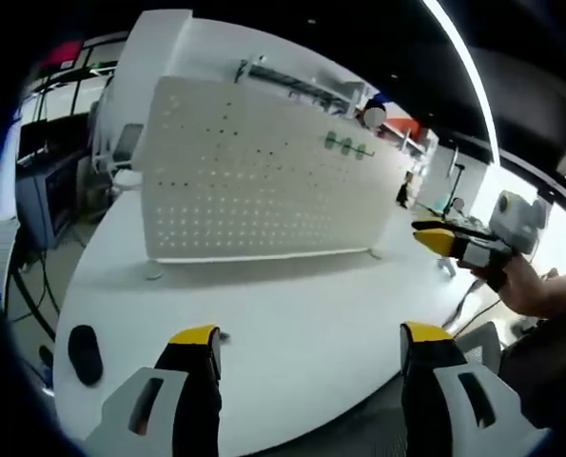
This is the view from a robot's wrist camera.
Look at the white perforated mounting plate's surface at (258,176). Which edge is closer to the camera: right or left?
the left edge
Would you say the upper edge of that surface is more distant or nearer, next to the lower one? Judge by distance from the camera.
nearer
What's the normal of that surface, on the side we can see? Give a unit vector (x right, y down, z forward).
[0.40, 0.49, -0.77]
